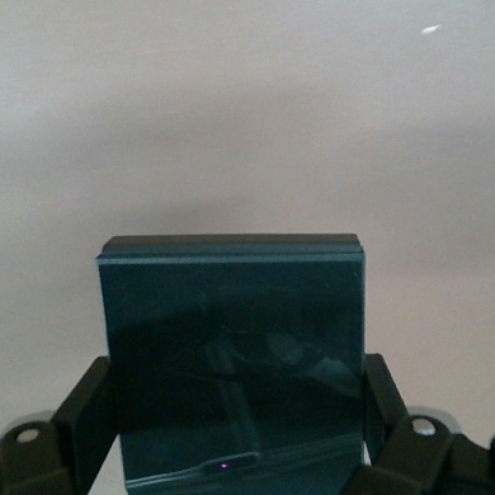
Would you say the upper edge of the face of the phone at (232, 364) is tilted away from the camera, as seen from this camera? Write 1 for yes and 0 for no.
0
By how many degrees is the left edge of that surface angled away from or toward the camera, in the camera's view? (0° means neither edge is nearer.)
Away from the camera by 7°
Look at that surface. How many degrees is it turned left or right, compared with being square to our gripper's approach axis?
Left by 3°
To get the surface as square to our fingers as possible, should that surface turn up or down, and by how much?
Turn it up by 5°
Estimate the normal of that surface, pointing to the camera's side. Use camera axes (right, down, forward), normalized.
x=-0.08, y=0.30, z=-0.95
